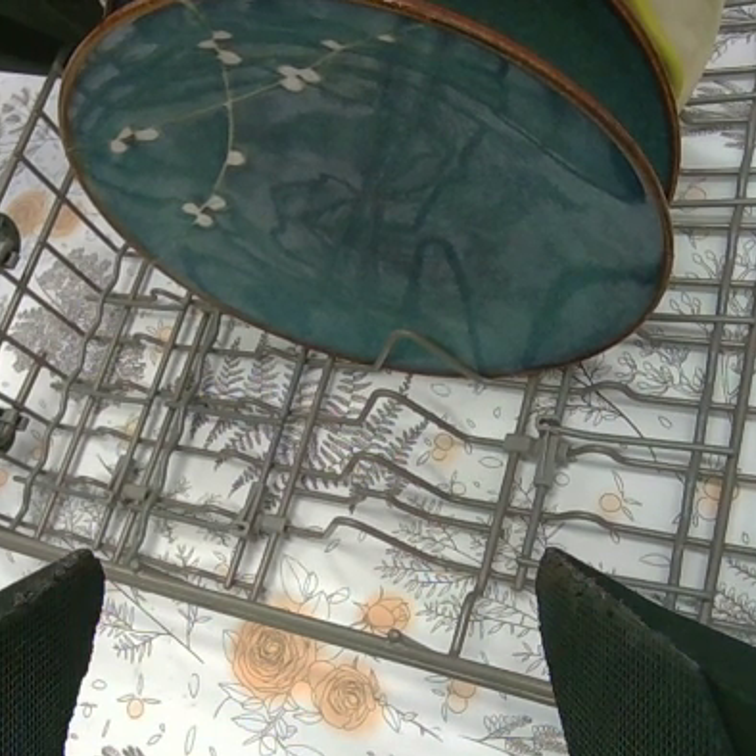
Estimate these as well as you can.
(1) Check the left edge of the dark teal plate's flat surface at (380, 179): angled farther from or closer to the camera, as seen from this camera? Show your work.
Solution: Normal (right, down, forward): x=-0.25, y=0.89, z=-0.38
Result: Farther from the camera.
